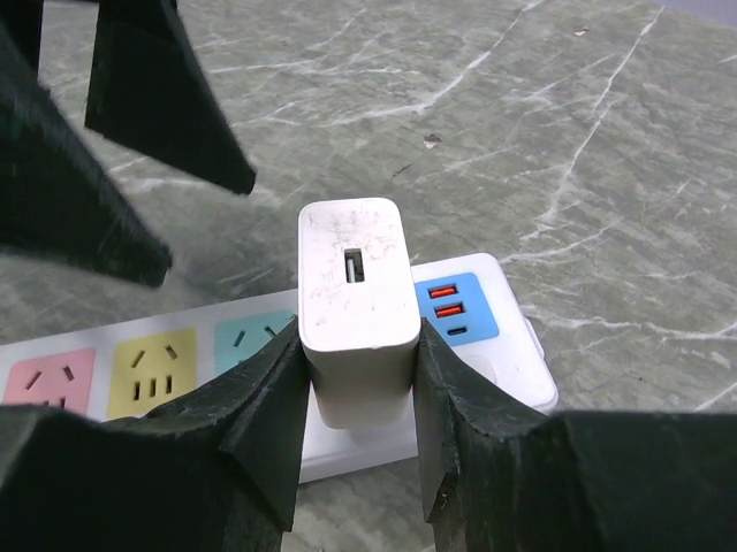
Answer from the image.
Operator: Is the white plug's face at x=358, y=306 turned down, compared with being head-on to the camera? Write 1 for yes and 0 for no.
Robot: 0
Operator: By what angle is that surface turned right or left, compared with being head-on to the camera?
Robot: 2 degrees left
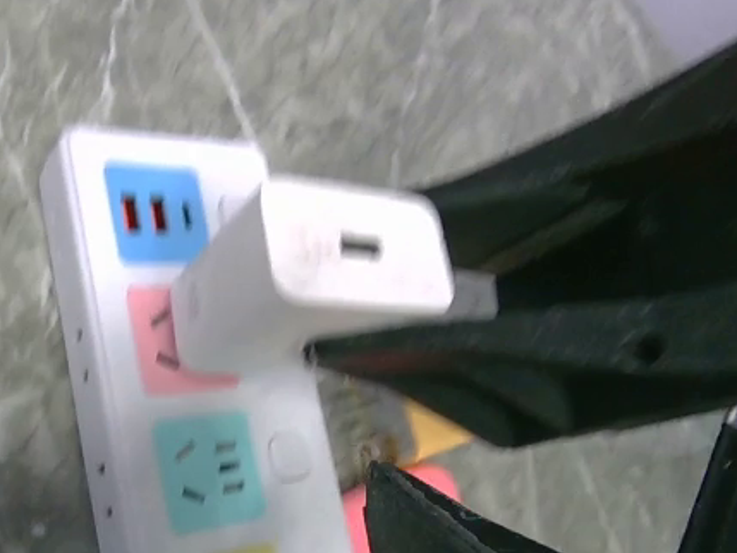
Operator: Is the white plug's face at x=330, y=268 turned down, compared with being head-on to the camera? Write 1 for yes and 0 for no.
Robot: 0
